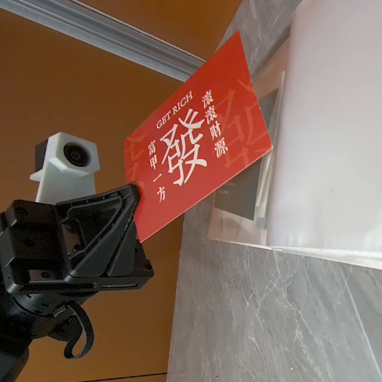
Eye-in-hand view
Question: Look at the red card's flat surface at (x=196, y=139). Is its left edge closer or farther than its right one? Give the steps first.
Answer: Normal (right, down, forward): x=-0.77, y=-0.24, z=-0.59
Result: farther

